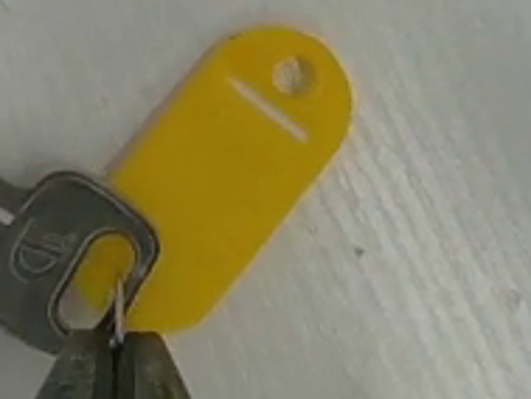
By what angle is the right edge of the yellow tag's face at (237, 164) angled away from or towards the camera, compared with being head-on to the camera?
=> 9° away
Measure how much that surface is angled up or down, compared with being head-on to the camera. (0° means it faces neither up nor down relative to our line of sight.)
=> 3° down
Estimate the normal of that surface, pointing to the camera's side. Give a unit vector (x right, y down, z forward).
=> (0.18, 0.09, -0.98)
